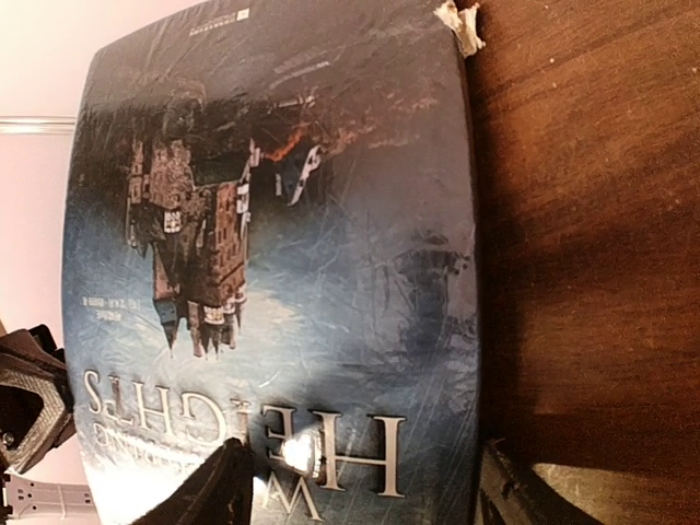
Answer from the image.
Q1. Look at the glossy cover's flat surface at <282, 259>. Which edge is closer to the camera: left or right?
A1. the right edge

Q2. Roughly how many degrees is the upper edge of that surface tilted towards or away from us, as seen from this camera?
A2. away from us by 4 degrees

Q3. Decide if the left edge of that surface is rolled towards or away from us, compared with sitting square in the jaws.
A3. away from us

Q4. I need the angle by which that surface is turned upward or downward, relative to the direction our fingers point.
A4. upward by 27 degrees

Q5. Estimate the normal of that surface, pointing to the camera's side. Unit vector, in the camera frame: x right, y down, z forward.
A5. (-0.23, -0.05, -0.97)

